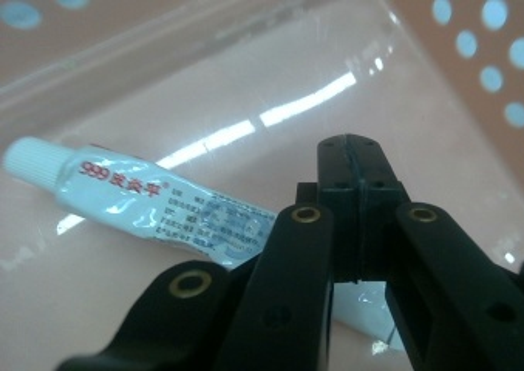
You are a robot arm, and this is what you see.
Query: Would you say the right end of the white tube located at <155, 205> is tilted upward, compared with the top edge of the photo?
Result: No
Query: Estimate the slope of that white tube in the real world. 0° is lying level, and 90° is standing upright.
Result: 2°
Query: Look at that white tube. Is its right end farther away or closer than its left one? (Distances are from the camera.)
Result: Closer
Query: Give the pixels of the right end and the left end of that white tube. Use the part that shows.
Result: <265, 243> and <6, 153>
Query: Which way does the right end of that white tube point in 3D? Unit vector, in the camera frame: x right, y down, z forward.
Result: (0.93, 0.35, -0.09)
